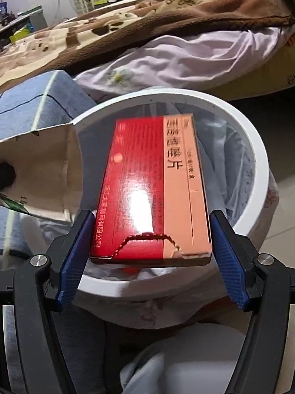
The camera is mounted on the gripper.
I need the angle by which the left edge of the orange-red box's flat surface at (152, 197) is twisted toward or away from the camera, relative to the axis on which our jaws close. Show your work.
Normal (right, down, forward): [-0.12, -0.56, -0.82]
Line between the fingertips: [1.00, 0.00, 0.00]
Result: 7 degrees away from the camera.

